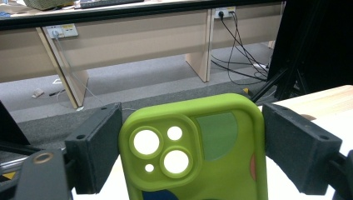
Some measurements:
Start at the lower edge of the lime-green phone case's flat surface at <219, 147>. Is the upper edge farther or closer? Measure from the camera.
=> closer
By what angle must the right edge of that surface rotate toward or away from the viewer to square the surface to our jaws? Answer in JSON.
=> {"turn": "toward", "degrees": 2}
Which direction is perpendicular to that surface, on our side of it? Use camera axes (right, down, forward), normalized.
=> x=0.04, y=0.14, z=-0.99
